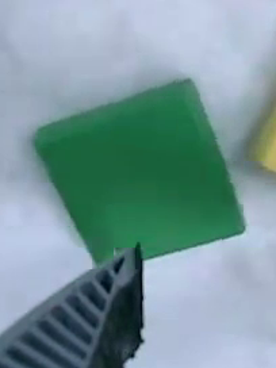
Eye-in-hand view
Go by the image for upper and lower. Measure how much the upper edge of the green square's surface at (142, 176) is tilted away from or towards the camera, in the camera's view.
Towards the camera by 30 deg.
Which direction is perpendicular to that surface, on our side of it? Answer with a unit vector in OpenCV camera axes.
[-0.07, 0.52, -0.85]
